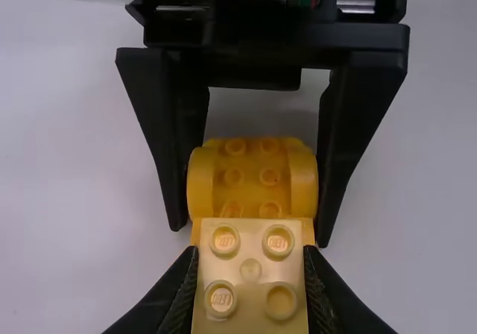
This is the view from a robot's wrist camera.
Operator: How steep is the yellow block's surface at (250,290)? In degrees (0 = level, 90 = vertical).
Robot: 4°
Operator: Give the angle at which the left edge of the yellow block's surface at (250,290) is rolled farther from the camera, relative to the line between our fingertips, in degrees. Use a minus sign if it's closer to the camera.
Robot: 0
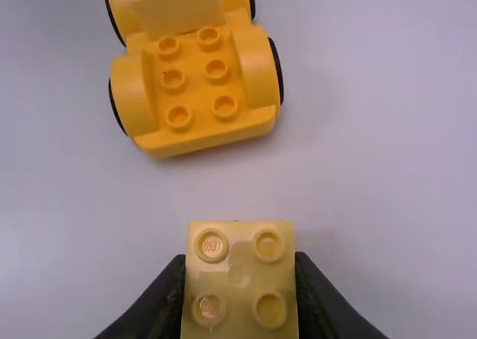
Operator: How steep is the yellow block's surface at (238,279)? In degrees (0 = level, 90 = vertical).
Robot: 3°
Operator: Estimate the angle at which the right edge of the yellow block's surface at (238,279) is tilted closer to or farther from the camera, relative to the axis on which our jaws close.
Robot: 2° closer
